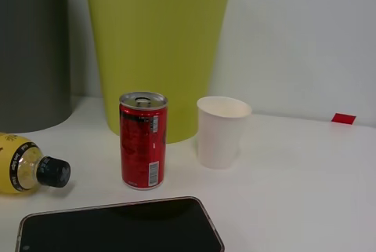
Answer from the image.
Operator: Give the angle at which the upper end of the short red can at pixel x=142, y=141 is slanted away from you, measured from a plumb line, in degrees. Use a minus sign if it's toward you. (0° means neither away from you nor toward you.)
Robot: 0
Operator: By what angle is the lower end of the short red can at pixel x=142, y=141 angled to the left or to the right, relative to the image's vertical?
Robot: To the right by 1 deg
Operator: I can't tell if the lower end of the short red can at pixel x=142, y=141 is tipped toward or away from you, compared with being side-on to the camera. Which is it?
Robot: Away from me
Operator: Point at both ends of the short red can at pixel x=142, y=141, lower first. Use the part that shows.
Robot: x=143, y=188 and x=141, y=92
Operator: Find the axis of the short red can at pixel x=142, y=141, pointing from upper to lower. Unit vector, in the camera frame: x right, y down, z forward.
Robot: x=-0.07, y=0.91, z=0.40
